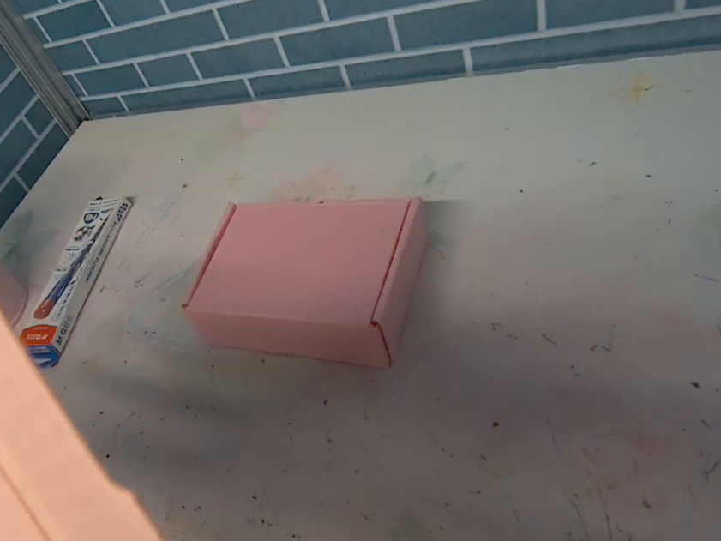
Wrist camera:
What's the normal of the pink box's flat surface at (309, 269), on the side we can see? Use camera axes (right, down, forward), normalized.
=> x=-0.26, y=-0.64, z=-0.72
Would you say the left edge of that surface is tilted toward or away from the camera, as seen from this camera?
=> away
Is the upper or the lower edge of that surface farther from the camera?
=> upper
